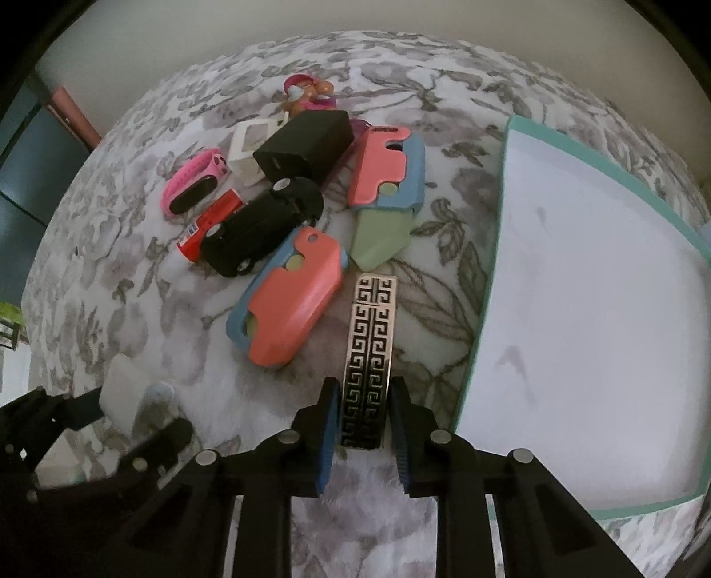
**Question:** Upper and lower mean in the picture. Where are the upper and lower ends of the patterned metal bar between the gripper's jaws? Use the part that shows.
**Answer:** <376, 274> and <359, 449>

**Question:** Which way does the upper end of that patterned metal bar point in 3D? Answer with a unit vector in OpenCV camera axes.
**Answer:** x=0.10, y=-0.96, z=0.28

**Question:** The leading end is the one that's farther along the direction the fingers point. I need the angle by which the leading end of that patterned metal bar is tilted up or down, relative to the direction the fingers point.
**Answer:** up by 64 degrees

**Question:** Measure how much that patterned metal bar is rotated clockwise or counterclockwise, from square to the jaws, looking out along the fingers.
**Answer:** clockwise by 6 degrees

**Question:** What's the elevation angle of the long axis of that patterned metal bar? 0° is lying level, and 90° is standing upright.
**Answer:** 4 degrees

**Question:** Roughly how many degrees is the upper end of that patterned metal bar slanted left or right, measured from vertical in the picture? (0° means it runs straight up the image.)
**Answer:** right by 5 degrees

